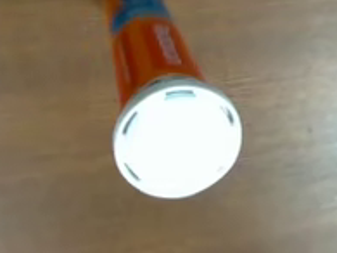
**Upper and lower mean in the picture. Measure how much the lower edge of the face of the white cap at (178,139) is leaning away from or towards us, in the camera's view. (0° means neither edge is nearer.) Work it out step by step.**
Normal (right, down, forward): [0.18, 0.44, -0.88]
Result: 28 deg away

